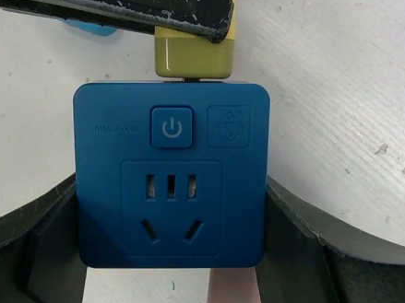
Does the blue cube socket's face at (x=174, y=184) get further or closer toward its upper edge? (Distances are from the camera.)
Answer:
closer
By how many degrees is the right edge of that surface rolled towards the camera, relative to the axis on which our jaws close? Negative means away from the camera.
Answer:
0
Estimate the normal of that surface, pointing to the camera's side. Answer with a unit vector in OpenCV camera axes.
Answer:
[0.06, 0.15, -0.99]
